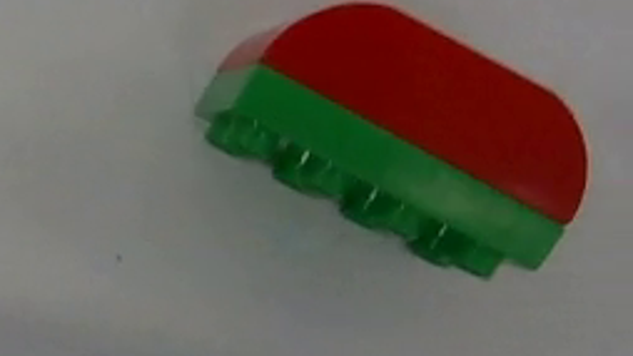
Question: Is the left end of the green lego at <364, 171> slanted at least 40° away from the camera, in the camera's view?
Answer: No.

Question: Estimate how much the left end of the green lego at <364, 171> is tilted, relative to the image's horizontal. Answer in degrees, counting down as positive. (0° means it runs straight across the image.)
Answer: -27

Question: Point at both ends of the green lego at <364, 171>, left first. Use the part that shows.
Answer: <206, 90> and <540, 262>

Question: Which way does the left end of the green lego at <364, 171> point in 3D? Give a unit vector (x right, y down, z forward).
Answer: [-0.83, -0.48, -0.29]

